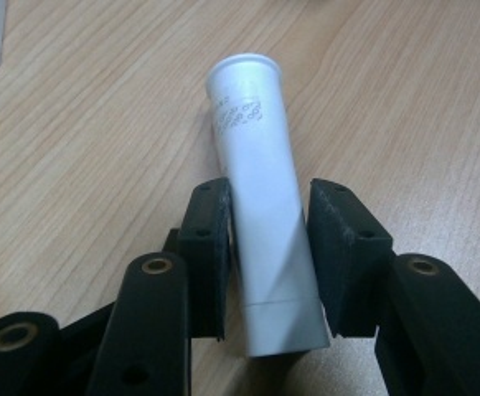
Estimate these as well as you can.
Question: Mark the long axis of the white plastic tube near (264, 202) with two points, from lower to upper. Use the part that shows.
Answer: (292, 351) and (236, 55)

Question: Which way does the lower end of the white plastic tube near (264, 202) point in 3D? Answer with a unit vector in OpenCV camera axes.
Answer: [0.16, 0.95, -0.26]

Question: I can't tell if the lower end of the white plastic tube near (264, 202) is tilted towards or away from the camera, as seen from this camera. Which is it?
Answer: towards

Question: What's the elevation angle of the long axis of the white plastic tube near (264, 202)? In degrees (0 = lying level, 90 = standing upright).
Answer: 10°

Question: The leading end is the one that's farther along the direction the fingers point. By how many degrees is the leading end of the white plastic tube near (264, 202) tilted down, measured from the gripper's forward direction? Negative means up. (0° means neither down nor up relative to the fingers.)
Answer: -57

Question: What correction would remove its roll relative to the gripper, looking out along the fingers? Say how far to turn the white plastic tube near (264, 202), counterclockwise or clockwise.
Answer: turn it 11° clockwise

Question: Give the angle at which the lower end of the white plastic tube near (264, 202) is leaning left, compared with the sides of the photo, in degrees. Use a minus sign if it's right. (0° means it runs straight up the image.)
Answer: -11

